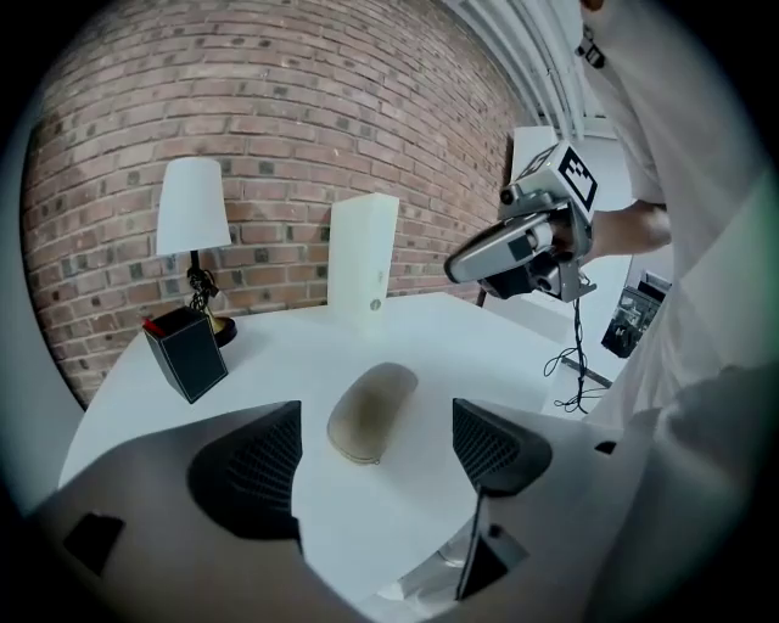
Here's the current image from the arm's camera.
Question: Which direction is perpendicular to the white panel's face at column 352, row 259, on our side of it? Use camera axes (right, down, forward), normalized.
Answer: (-0.77, 0.14, -0.62)

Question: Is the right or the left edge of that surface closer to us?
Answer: The right edge

